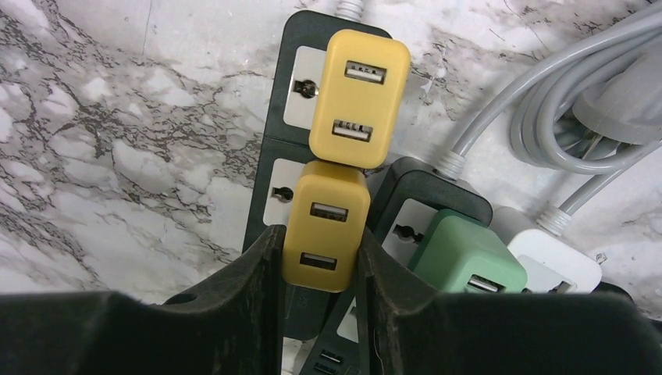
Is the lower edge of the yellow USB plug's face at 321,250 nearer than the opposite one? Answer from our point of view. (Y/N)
N
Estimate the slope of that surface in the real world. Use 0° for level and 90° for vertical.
4 deg
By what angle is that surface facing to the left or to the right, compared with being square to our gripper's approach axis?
2 deg to the left
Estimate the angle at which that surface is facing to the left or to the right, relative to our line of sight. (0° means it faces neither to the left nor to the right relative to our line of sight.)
4 deg to the left
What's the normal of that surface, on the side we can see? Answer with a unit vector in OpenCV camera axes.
(-0.04, 0.31, -0.95)
